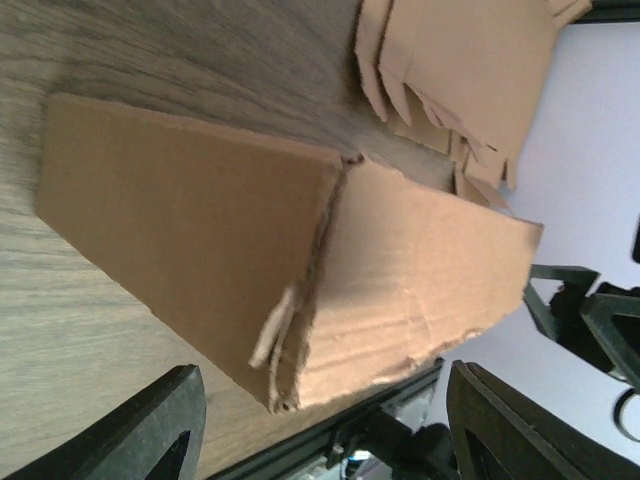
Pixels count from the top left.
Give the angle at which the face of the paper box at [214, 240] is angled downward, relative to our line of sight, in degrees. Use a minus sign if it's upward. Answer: 0
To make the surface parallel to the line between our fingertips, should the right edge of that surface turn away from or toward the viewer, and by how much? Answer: Turn it 38 degrees away from the viewer
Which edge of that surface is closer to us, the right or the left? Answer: Right
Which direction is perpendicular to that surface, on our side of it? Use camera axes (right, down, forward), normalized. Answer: [-0.63, 0.00, -0.78]
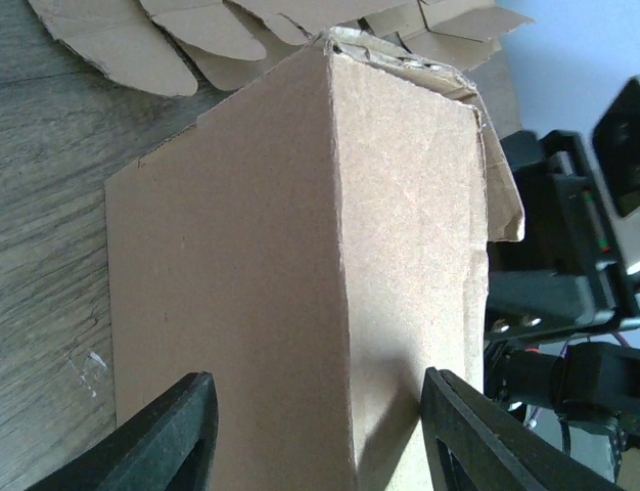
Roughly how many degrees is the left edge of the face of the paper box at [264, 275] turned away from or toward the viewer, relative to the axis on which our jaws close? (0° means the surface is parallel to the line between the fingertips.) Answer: 48 degrees away
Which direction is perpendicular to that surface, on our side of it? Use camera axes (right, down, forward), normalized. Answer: [-0.74, 0.02, -0.67]
